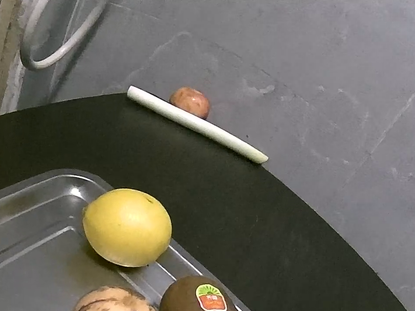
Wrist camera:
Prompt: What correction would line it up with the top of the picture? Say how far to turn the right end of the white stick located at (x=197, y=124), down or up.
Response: Turn it up by 27 deg

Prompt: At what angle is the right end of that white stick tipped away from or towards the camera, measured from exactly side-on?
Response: Away by 4 deg

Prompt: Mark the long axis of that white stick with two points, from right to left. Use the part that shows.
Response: (x=265, y=162) and (x=126, y=92)

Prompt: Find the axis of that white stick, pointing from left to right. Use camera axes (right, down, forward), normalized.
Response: [0.88, 0.46, 0.14]

